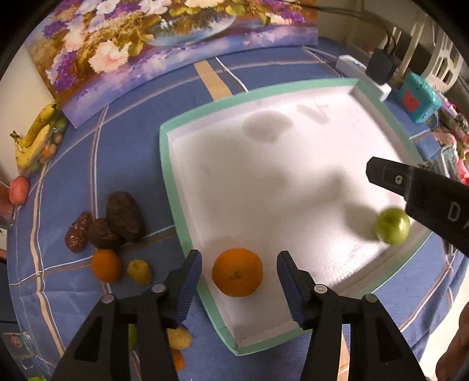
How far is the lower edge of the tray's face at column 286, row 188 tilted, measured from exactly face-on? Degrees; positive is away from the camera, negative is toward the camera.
-22
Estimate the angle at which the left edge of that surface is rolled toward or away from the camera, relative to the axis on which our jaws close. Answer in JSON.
{"direction": "away", "degrees": 6}
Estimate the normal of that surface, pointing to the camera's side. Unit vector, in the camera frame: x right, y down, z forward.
x=-0.10, y=-0.36, z=-0.93
